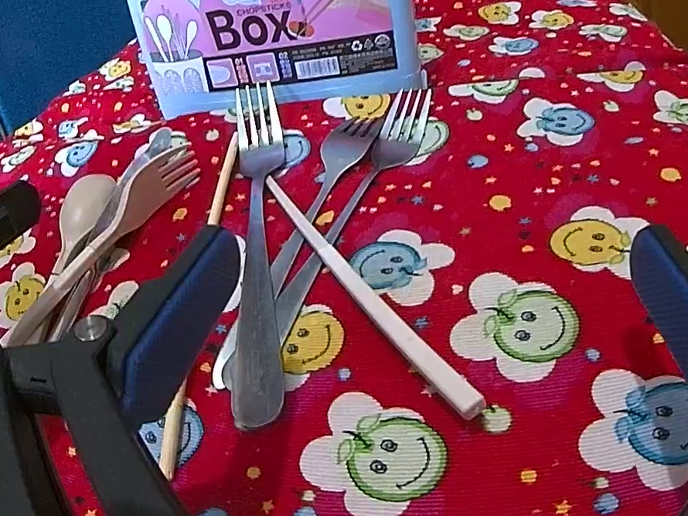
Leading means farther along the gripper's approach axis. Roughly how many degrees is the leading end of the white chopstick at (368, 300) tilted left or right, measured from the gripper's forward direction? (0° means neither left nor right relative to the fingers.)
left by 35 deg
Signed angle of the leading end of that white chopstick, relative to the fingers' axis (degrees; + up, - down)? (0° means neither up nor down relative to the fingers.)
-1
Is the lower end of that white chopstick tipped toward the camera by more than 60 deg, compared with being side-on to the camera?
no
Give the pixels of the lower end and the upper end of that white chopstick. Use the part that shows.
(479, 411) and (267, 179)
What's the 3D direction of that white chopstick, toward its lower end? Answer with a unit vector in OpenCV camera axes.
(0.43, 0.48, -0.77)
